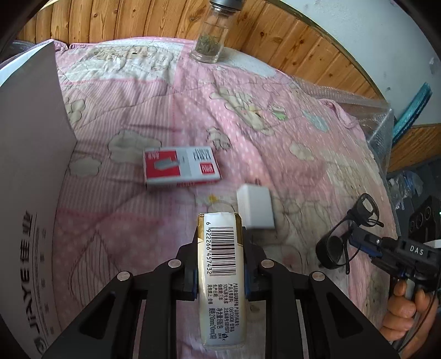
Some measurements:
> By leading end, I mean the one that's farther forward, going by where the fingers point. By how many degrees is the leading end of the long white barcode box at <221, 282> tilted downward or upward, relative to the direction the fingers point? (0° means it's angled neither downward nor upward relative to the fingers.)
48 degrees up
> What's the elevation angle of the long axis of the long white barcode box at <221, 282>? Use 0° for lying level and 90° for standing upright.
1 degree
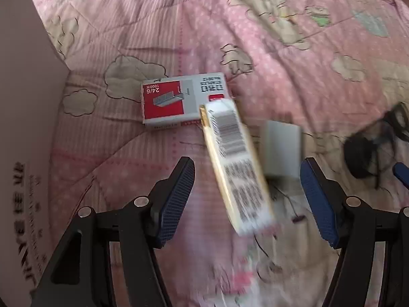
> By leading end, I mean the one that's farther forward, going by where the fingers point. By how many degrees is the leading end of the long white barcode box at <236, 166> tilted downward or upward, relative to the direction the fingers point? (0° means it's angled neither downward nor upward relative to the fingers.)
52 degrees up
